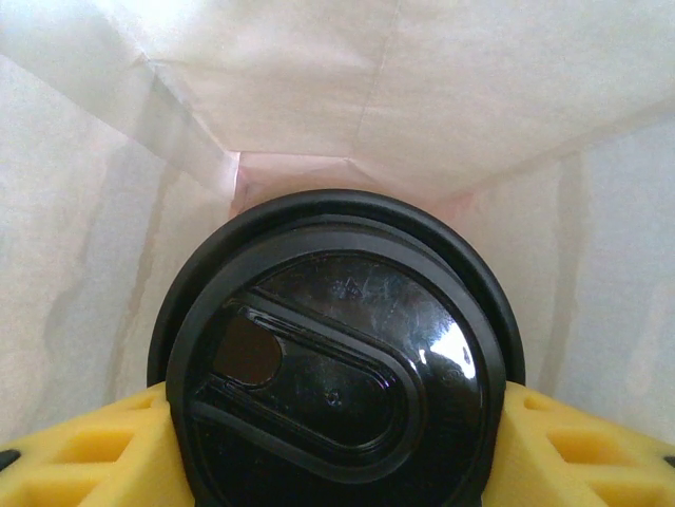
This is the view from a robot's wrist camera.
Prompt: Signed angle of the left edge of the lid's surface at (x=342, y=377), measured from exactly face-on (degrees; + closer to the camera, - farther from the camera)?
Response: 1

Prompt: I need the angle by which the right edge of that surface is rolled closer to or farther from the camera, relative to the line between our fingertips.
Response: 1° farther from the camera

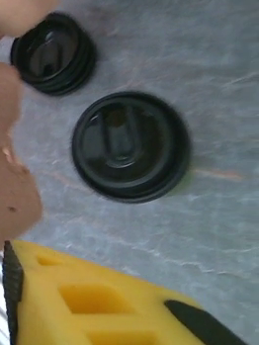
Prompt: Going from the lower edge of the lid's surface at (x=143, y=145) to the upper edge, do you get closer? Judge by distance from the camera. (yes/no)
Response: No

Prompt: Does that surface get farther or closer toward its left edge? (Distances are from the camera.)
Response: Farther

